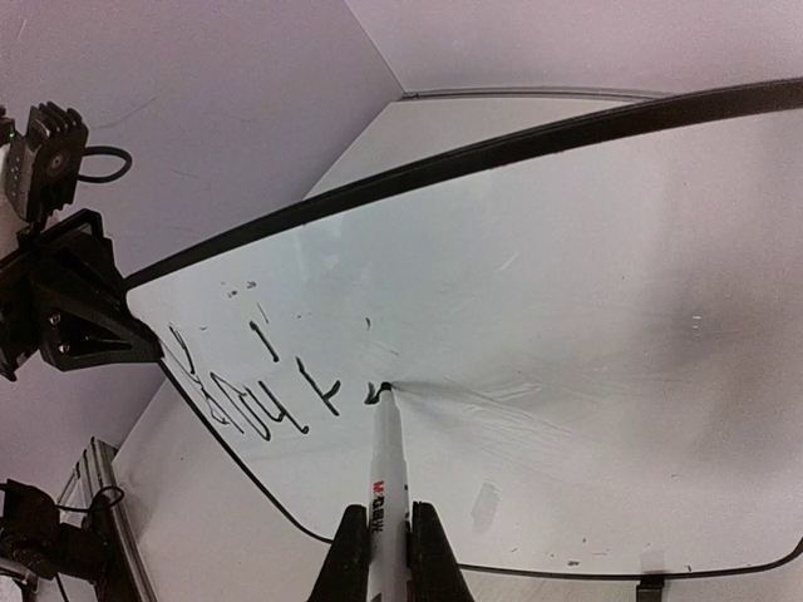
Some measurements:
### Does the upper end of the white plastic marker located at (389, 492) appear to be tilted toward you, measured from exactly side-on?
no

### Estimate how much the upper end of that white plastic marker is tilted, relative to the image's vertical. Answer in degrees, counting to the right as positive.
0

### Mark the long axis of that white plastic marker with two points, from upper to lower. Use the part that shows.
(388, 383) and (389, 601)

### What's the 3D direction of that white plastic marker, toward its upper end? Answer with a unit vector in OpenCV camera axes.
(-0.03, -0.27, 0.96)

